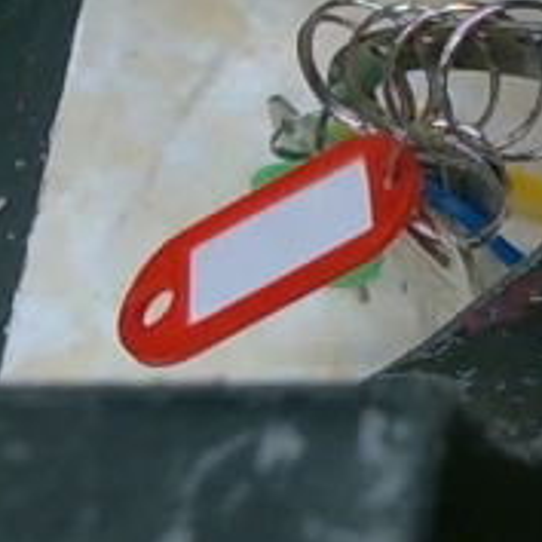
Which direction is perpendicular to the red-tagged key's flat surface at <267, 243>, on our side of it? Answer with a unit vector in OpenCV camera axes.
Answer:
x=-0.55, y=-0.42, z=-0.72
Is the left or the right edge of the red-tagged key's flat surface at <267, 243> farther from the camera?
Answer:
the left edge
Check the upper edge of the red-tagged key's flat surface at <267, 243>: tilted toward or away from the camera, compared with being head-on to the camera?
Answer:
away from the camera
